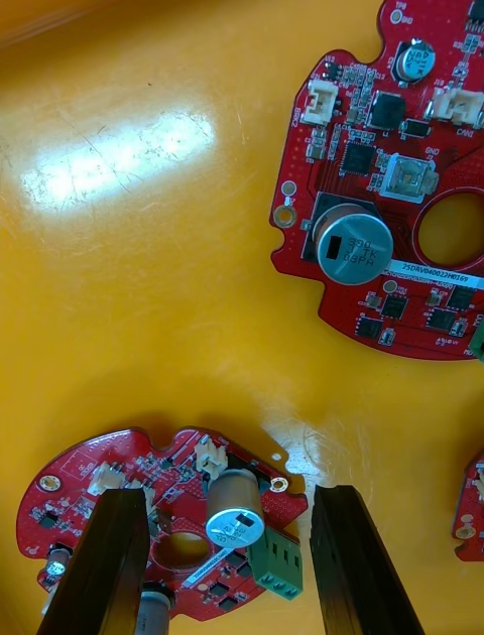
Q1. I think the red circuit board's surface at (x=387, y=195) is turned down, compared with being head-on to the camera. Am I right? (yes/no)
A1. Yes.

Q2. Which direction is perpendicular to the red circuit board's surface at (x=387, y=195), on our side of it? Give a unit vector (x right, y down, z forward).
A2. (-0.08, 0.45, -0.89)

